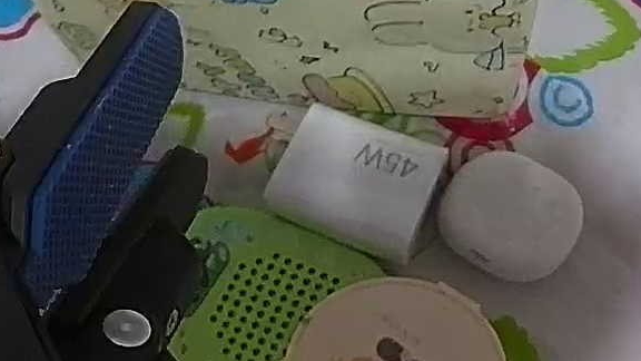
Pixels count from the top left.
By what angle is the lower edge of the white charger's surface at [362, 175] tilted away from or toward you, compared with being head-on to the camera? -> toward by 22 deg
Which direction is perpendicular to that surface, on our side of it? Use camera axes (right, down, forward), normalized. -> [-0.11, -0.36, -0.93]
